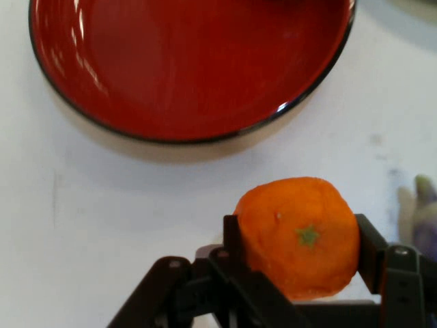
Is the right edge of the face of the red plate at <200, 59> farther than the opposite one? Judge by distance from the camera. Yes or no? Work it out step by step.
Normal (right, down, forward): x=-0.11, y=-0.31, z=-0.95
Result: No.
